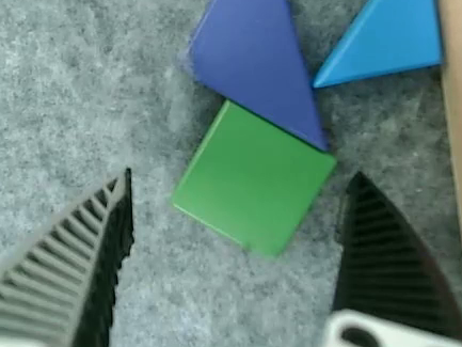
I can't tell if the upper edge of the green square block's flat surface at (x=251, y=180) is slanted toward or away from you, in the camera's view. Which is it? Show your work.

Normal (right, down, forward): (0.01, 0.22, -0.98)
Result: Toward.

